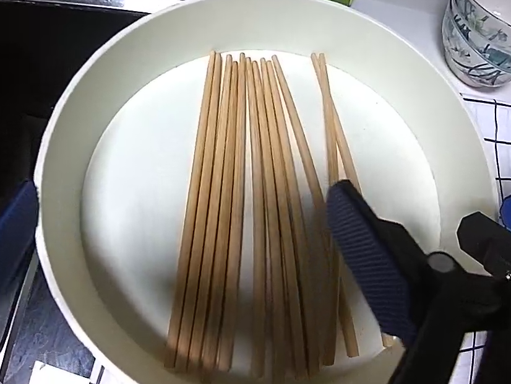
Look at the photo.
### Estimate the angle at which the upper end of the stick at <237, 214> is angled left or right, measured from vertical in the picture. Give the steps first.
Ends: upper <243, 54>; lower <224, 371>
Result: 3 degrees right

